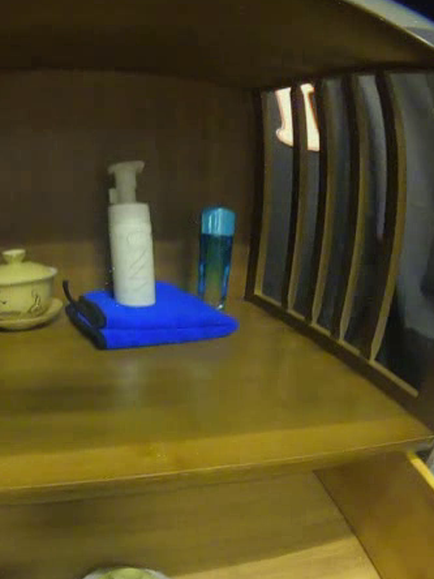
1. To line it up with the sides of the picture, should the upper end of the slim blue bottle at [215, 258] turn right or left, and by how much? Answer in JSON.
{"turn": "left", "degrees": 5}
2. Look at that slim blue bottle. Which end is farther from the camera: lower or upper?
the lower end
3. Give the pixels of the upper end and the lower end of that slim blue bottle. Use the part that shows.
[218, 207] and [210, 311]
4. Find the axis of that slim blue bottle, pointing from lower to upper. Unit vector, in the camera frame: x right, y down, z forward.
[0.11, -0.92, -0.37]
